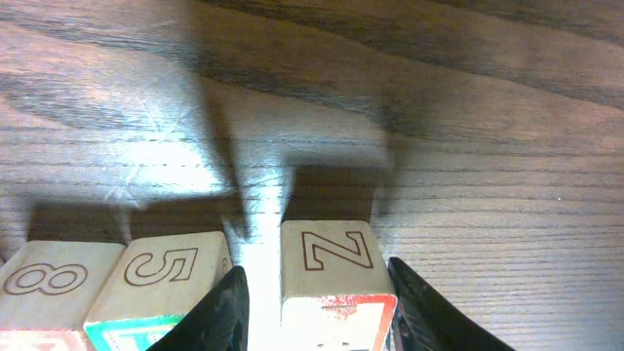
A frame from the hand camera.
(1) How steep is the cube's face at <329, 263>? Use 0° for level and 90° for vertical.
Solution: 85°
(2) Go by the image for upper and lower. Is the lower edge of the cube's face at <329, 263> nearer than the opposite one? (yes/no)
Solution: yes
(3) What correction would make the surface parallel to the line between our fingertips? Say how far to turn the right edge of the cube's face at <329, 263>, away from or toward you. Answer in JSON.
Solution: {"turn": "toward", "degrees": 2}
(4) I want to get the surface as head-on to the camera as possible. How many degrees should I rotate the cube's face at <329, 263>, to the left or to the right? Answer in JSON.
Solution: {"turn": "left", "degrees": 6}
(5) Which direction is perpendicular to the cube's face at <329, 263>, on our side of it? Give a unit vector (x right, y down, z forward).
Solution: (0.05, -0.81, -0.58)
